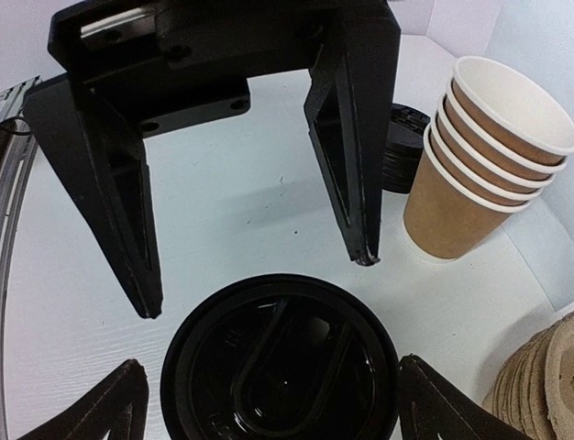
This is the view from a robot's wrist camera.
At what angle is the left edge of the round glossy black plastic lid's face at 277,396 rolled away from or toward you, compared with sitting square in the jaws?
2° toward me
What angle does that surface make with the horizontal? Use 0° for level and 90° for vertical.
2°
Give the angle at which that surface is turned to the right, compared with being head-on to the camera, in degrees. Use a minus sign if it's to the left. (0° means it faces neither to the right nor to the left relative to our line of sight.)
2
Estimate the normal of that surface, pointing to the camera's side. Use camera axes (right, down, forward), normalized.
x=0.06, y=-0.60, z=-0.79
